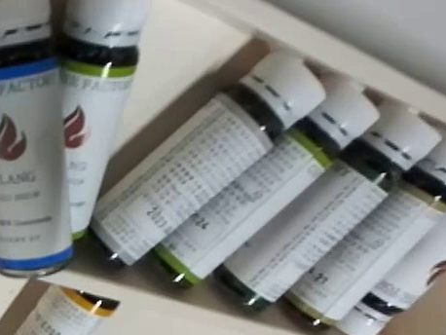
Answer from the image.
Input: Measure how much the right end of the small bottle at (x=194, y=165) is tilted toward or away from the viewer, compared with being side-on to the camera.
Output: 4° away
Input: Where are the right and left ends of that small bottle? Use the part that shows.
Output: (x=308, y=67) and (x=96, y=250)
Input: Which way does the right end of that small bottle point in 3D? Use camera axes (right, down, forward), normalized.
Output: [0.74, -0.67, 0.09]
